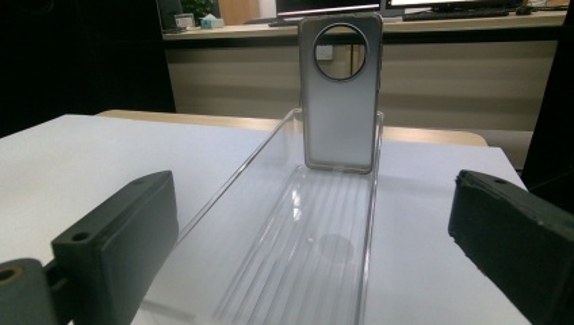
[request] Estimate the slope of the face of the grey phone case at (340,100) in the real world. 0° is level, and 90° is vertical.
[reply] 90°
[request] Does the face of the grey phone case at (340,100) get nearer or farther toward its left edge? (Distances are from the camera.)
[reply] farther
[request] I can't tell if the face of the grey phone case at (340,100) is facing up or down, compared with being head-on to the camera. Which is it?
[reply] down
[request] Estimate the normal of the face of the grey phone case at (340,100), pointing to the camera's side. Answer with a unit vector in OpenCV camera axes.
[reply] (-0.30, 0.48, -0.82)
